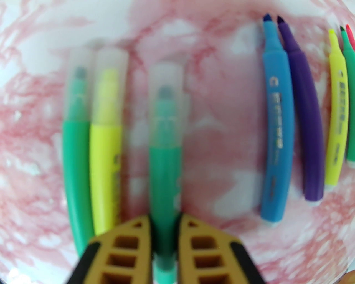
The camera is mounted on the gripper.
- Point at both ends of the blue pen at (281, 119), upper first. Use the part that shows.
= (264, 14) and (270, 225)
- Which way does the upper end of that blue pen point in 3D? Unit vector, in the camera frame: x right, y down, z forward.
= [-0.05, -0.99, -0.13]
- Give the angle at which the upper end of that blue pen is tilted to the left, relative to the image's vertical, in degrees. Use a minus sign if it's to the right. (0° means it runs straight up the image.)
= 2
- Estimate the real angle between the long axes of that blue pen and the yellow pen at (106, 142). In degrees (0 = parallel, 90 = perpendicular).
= 8°.
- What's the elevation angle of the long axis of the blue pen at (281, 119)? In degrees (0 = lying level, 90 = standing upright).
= 1°.
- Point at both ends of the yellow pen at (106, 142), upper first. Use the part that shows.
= (115, 48) and (108, 235)
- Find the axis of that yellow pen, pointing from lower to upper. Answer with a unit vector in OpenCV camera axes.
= [0.04, -1.00, -0.02]
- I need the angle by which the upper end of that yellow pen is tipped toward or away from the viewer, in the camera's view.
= Toward the viewer by 3°.
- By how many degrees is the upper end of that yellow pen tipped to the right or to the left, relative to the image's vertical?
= To the right by 2°.
